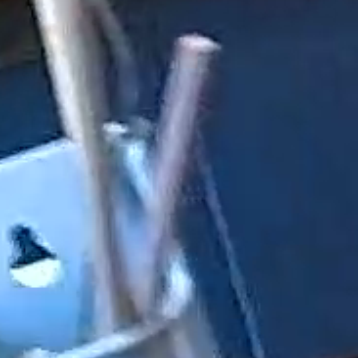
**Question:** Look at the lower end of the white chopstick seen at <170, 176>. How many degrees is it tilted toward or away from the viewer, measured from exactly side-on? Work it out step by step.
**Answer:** Ends: lower <145, 319>; upper <197, 34>
Axis, upper to lower (right, down, forward): [-0.13, 0.82, 0.56]
Result: Away by 34°

